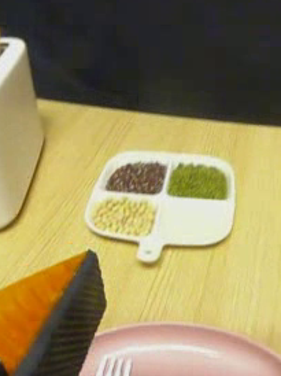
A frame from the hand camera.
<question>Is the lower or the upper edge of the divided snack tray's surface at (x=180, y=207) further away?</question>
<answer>The upper edge.</answer>
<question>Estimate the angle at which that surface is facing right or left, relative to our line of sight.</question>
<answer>1° left.</answer>
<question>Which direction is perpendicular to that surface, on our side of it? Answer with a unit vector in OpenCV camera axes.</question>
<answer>[-0.06, -0.75, -0.66]</answer>
